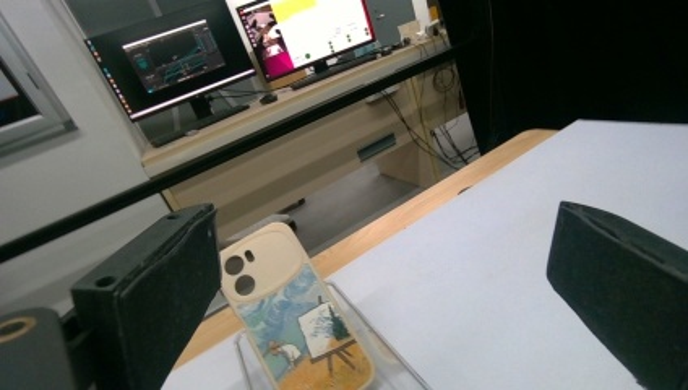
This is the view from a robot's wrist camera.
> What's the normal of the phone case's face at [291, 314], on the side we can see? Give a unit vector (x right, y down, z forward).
x=0.10, y=-0.42, z=-0.90
